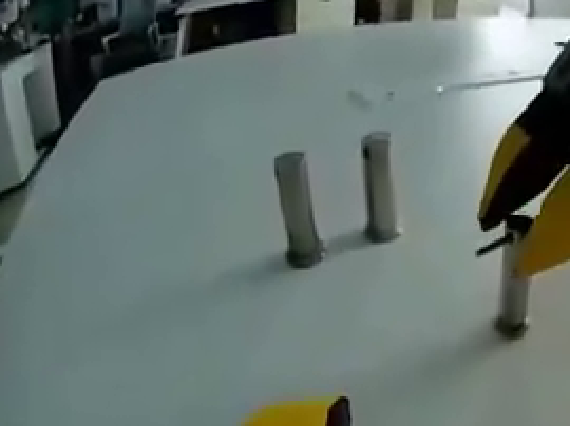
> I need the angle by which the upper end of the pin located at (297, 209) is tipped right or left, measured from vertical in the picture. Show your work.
Ends: upper (289, 152); lower (308, 266)
Result: 10° left.
